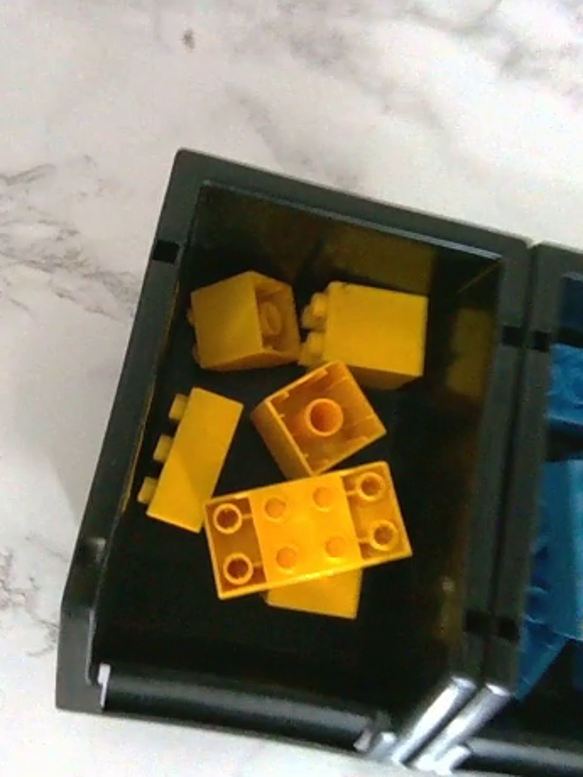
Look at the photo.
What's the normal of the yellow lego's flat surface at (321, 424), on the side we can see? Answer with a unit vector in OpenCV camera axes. x=0.03, y=-0.19, z=-0.98
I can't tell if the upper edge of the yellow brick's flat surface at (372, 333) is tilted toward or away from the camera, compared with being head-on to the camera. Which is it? Away.
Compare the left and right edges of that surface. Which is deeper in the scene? Right.
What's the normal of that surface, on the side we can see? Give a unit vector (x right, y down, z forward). x=0.17, y=-0.18, z=-0.97
